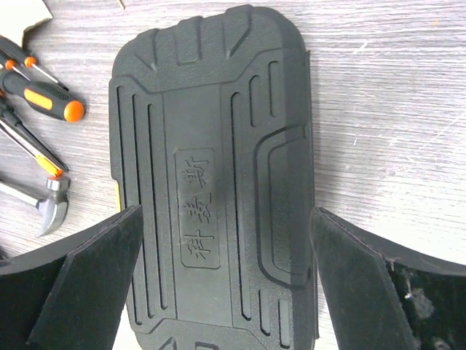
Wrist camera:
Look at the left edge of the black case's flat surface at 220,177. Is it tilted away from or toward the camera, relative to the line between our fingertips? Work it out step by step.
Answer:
Normal (right, down, forward): (-0.33, 0.06, -0.94)
Line between the fingertips: (1.00, 0.00, 0.01)
Result: Away.
